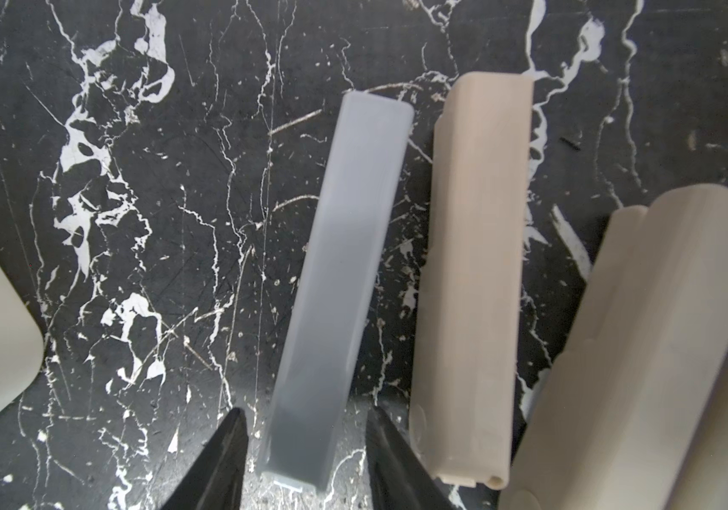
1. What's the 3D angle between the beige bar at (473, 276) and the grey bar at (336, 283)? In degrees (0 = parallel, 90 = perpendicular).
10°
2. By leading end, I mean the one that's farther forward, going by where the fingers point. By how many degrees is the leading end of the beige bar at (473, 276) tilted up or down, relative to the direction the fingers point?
Up by 62°
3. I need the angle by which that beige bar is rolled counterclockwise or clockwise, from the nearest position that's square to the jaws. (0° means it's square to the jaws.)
Clockwise by 6°
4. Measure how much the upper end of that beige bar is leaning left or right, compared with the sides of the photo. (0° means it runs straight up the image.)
Right by 5°
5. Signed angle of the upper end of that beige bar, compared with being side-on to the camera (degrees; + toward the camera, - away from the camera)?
-1
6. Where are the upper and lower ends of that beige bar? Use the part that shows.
(490, 68) and (455, 486)
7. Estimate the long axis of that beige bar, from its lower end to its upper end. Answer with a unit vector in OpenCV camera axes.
(0.10, -0.99, 0.05)
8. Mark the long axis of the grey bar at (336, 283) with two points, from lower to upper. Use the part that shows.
(285, 485) and (382, 96)
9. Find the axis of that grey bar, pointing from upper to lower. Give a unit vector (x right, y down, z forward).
(-0.25, 0.96, -0.12)
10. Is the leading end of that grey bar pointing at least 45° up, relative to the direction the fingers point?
Yes
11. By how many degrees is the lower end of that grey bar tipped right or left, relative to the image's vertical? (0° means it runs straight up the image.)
Left by 14°
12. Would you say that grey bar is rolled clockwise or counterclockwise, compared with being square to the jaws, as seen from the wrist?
Clockwise
